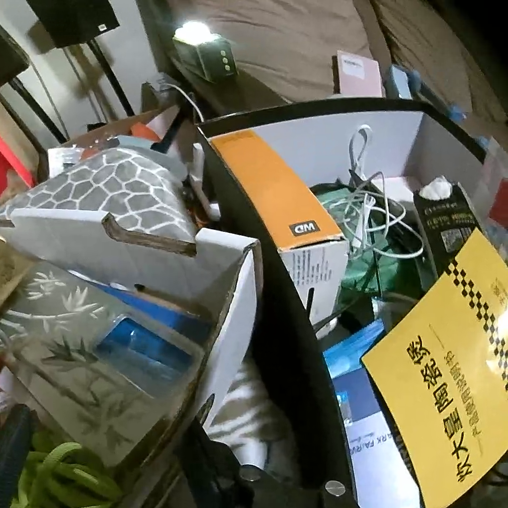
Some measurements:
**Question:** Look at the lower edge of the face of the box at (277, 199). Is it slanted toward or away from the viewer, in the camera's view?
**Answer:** toward

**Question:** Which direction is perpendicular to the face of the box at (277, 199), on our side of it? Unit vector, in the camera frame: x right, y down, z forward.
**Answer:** [-0.05, -0.71, -0.70]

